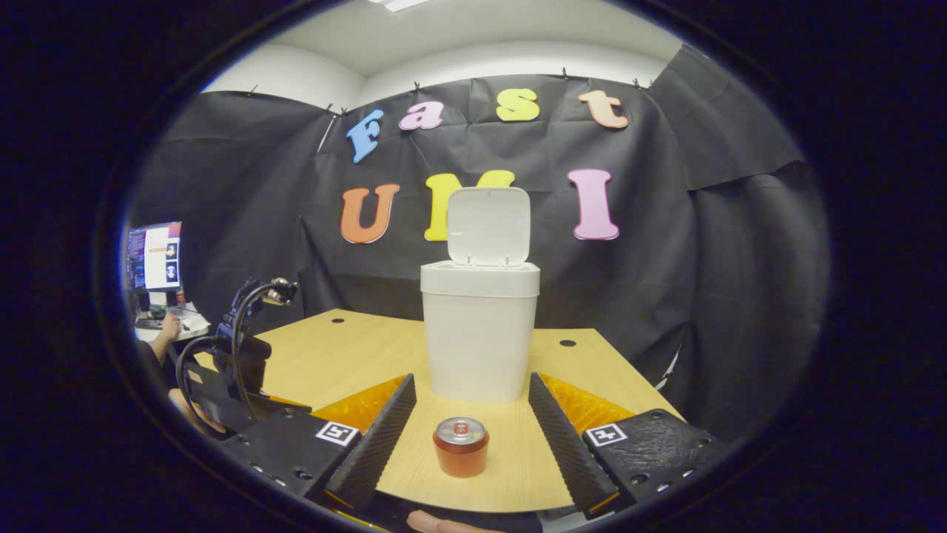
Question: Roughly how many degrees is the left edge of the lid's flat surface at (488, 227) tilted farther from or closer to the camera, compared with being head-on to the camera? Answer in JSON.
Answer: {"direction": "farther", "degrees": 5}

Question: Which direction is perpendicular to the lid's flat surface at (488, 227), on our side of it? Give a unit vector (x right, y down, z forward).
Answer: (-0.15, 0.18, -0.97)

